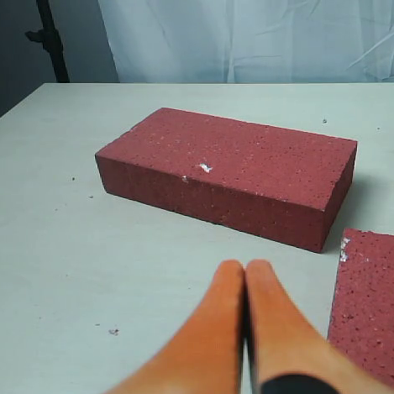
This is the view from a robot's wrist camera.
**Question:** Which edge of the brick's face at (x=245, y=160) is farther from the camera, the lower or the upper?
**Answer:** Upper

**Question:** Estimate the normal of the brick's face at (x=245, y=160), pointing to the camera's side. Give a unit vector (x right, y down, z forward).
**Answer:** [-0.11, -0.80, -0.59]

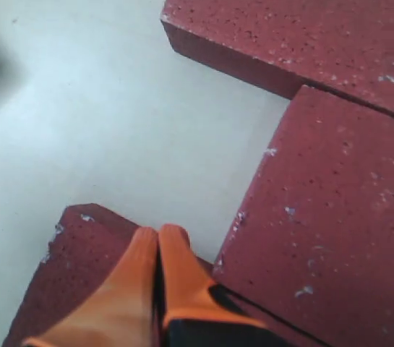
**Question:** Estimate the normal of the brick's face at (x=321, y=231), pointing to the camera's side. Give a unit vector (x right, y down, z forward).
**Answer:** [-0.07, -0.08, -0.99]

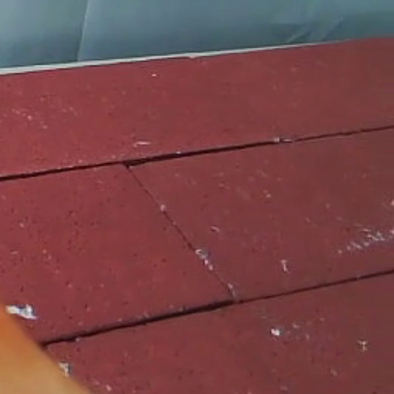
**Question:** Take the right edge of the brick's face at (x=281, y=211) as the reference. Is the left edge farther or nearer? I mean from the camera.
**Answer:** Nearer

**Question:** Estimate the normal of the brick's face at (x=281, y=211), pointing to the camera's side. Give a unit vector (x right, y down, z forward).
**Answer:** [0.26, -0.76, -0.59]

